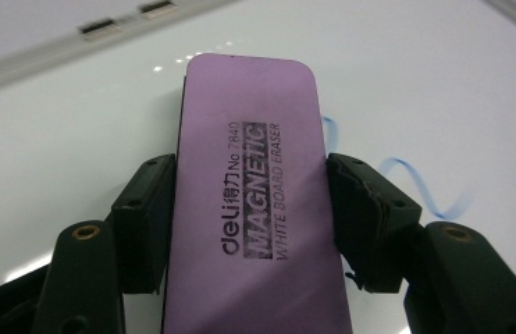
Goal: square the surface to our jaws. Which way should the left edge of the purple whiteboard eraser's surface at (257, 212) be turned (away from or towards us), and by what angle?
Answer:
Turn it away from us by 5°
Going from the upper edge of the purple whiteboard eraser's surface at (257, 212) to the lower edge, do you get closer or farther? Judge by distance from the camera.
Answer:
Closer
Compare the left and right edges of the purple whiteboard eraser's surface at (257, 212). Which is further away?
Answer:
The right edge
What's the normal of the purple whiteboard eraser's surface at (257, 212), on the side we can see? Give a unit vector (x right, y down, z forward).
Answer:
x=0.20, y=-0.39, z=-0.90
